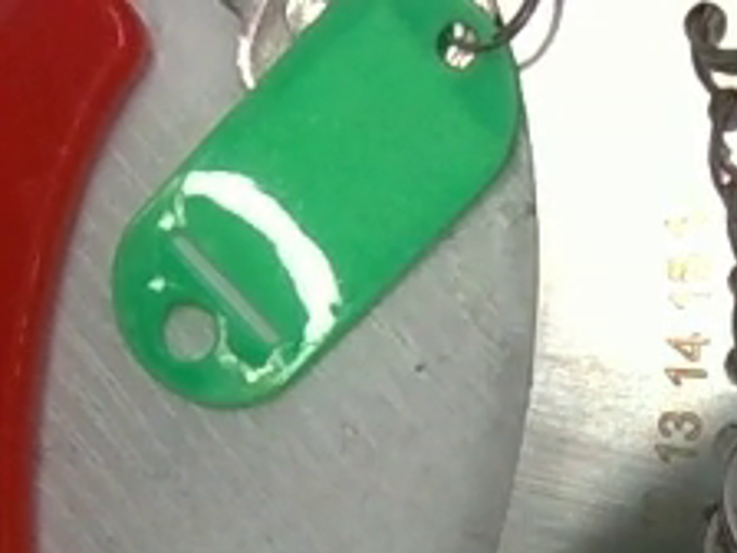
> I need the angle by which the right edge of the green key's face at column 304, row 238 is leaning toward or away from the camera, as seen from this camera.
toward by 15°
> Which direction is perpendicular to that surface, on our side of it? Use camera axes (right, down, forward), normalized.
x=-0.22, y=0.05, z=-0.97
